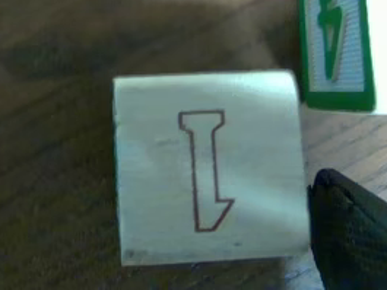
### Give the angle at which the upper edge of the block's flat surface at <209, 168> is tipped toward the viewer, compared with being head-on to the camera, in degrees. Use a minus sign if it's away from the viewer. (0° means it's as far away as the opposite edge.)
8

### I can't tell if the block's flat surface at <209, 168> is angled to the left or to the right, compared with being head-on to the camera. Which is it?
To the right

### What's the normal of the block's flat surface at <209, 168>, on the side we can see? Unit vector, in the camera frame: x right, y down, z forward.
(0.15, 0.10, -0.98)

